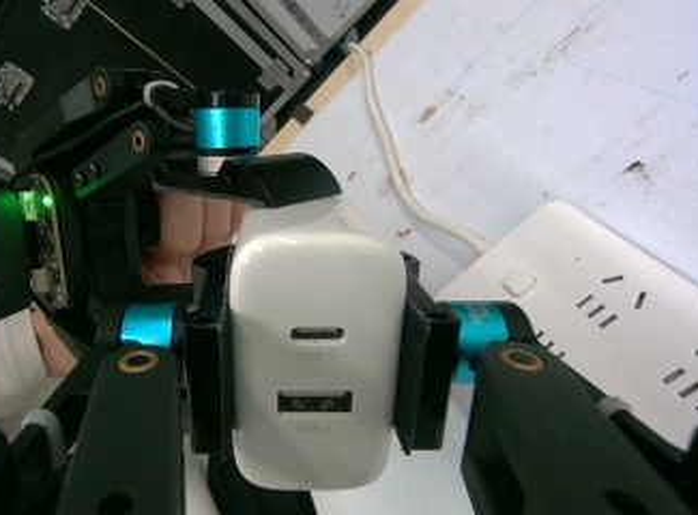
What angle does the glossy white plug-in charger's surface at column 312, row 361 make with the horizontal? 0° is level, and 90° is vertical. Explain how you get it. Normal (right, down, forward): x=0.17, y=0.25, z=-0.95
Up: x=-0.59, y=-0.47, z=-0.66
Result: 66°
